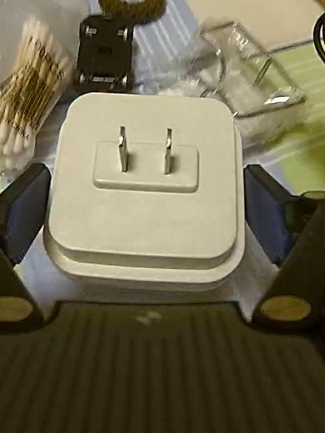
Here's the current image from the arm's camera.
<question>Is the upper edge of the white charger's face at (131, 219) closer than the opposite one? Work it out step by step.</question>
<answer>Normal (right, down, forward): [0.01, -0.33, -0.94]
Result: no</answer>
